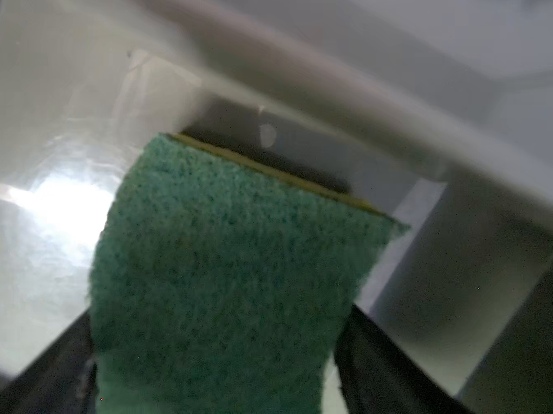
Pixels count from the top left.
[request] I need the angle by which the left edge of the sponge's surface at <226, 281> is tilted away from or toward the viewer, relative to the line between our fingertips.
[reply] 0 deg
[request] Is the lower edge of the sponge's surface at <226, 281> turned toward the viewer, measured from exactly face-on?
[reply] No
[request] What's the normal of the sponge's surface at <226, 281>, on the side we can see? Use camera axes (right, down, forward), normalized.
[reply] x=0.19, y=0.26, z=-0.95
